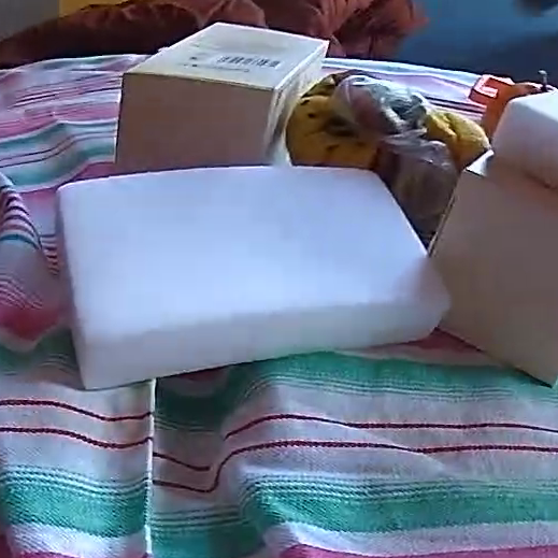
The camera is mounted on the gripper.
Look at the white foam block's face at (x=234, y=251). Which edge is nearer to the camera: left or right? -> The left edge
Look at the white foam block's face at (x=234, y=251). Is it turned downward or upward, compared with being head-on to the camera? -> Upward
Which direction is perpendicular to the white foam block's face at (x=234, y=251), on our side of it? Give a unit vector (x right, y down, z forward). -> [0.25, -0.74, -0.63]
